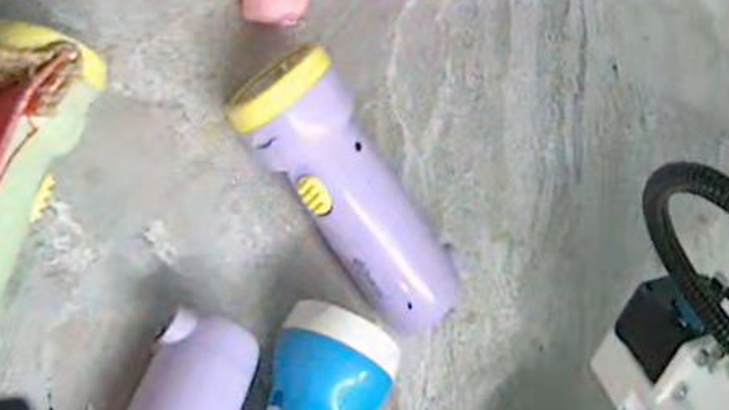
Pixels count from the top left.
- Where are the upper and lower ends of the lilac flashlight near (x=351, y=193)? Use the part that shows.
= (x=267, y=68) and (x=438, y=323)
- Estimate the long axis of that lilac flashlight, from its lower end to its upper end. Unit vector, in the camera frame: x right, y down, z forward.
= (-0.57, -0.75, -0.33)
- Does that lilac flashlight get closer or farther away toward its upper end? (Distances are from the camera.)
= closer
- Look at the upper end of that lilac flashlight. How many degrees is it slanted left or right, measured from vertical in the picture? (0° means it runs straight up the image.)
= 34 deg left
